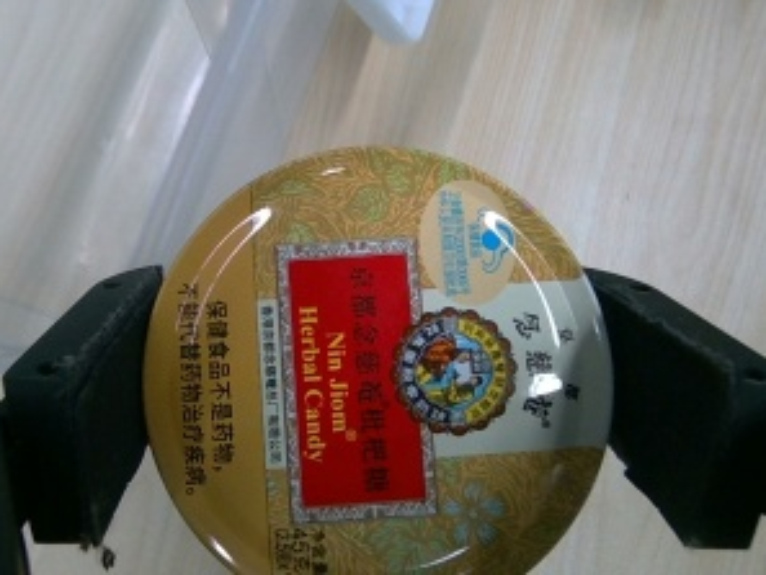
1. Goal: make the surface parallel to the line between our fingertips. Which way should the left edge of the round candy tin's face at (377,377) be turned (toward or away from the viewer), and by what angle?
Turn it toward the viewer by 1 degree.
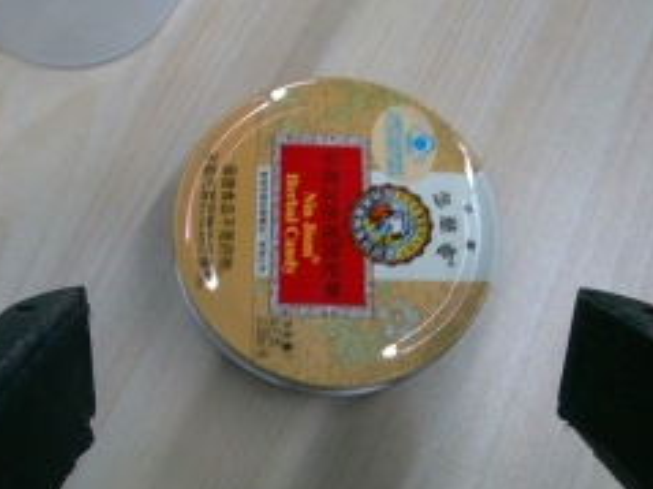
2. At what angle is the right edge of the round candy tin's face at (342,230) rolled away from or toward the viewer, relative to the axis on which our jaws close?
Away by 2 degrees.
